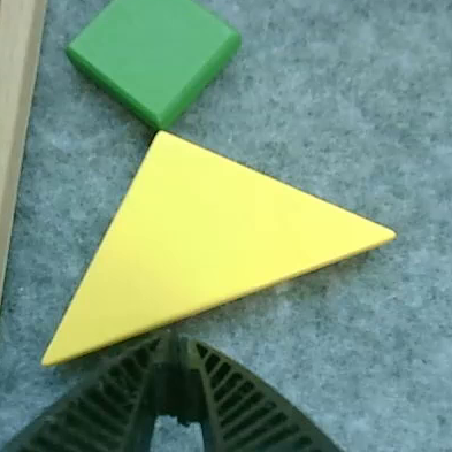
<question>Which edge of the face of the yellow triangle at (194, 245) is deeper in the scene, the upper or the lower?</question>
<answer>the upper edge</answer>
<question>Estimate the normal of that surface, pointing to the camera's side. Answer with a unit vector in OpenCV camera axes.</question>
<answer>[0.03, -0.24, -0.97]</answer>
